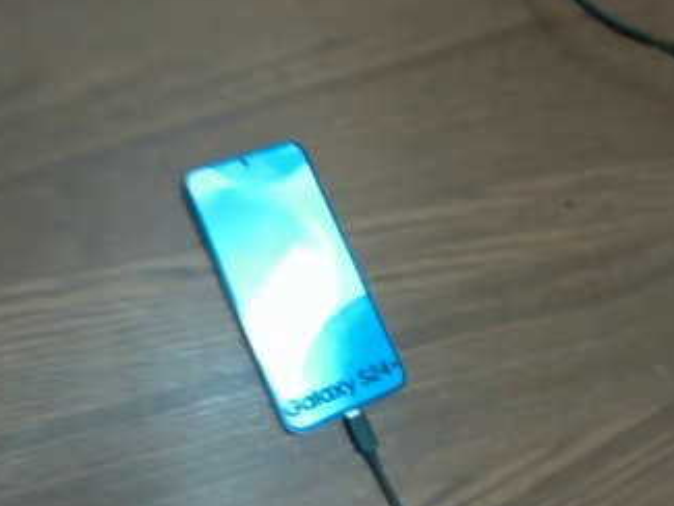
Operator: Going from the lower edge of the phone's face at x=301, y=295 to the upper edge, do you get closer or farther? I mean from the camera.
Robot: Farther
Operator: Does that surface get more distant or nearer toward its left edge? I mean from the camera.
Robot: Nearer
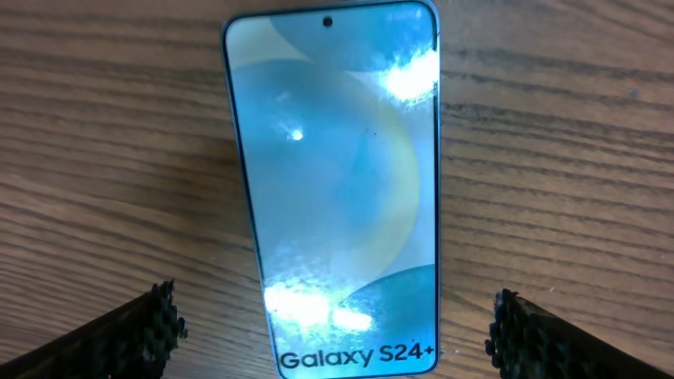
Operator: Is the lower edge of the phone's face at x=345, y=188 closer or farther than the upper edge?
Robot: Farther
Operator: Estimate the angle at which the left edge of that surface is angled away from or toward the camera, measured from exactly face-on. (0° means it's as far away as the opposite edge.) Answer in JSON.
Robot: {"direction": "toward", "degrees": 2}
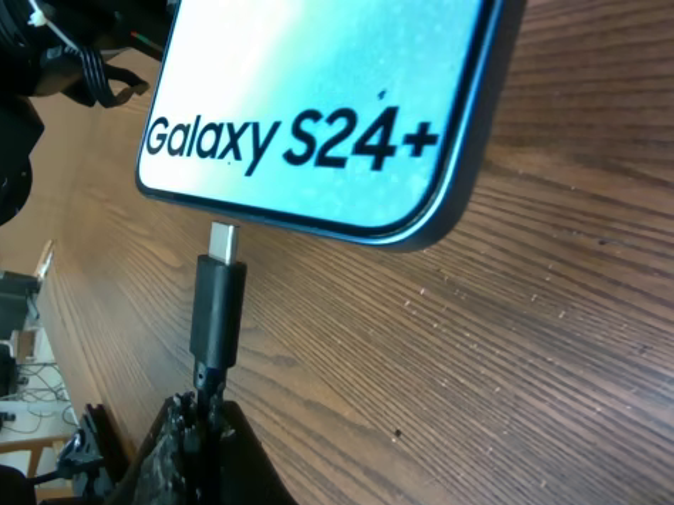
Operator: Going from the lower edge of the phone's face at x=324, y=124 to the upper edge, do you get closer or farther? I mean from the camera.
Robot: Farther
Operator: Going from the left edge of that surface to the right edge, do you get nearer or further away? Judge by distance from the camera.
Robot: Nearer
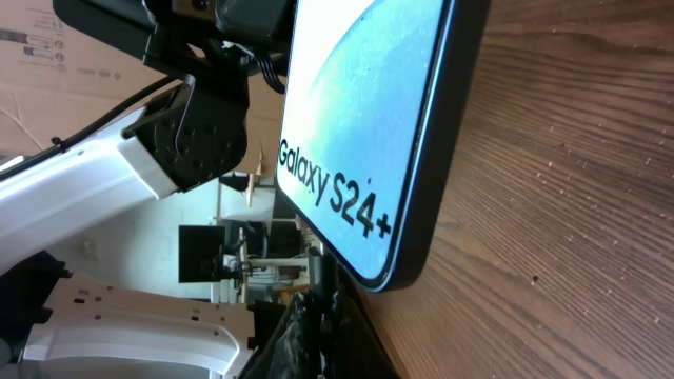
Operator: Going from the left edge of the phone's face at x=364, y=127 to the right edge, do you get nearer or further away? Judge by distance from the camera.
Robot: Nearer
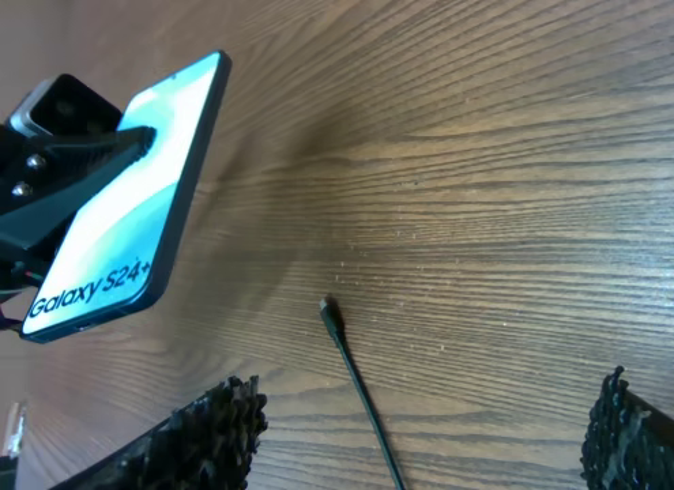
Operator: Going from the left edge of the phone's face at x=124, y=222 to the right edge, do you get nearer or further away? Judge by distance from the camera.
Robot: Nearer
